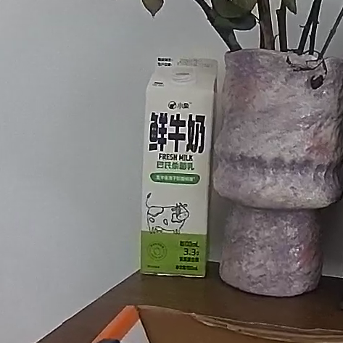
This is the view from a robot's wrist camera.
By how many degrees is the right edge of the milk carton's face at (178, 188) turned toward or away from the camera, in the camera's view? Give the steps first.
Normal (right, down, forward): (-0.15, 0.12, -0.98)
Result: 8° toward.
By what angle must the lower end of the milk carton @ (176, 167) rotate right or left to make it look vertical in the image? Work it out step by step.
Ends: lower (175, 276); upper (181, 58)
Result: Turn it 2° right.
